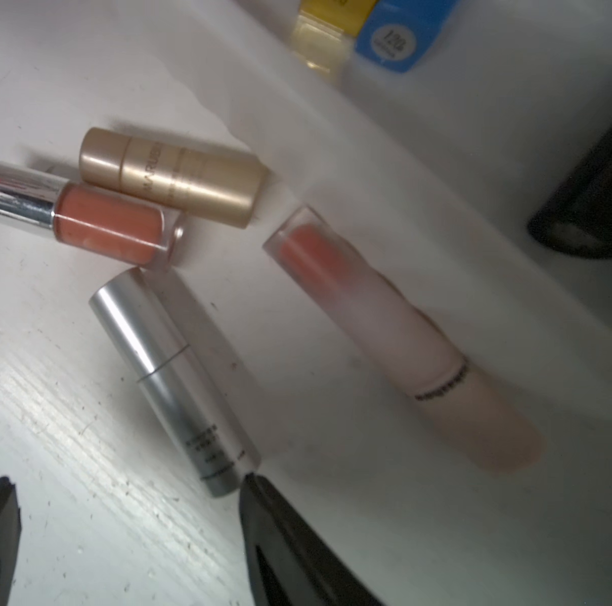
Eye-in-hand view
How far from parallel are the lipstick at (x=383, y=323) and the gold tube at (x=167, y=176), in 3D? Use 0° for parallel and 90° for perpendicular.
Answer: 27°
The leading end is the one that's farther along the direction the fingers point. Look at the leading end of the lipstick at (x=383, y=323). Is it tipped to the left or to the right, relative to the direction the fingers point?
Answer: left
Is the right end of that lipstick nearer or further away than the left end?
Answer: further away
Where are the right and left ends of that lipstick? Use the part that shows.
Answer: (x=526, y=466) and (x=283, y=223)
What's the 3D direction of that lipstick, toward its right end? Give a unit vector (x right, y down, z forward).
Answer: (0.67, 0.73, 0.15)
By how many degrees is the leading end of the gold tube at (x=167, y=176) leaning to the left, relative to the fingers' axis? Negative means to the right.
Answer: 70
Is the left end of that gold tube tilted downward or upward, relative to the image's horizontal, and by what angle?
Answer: 17° up
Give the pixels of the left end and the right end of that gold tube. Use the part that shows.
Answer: (x=80, y=149) and (x=256, y=203)
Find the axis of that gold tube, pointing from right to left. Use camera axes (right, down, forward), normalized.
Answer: (-0.91, -0.34, -0.24)
